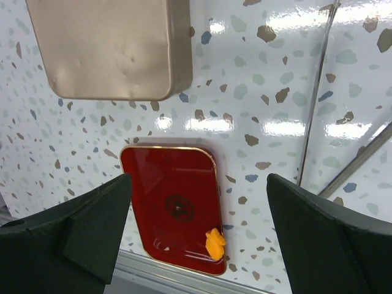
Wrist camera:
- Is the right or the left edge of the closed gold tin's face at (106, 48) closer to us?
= right
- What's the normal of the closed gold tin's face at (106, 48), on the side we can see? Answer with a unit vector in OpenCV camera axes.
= [-0.35, 0.36, -0.86]
